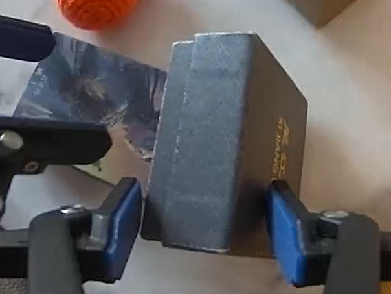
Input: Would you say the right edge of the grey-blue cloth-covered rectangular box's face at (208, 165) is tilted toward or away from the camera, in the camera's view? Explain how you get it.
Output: Normal (right, down, forward): [-0.31, -0.29, -0.90]
Result: toward
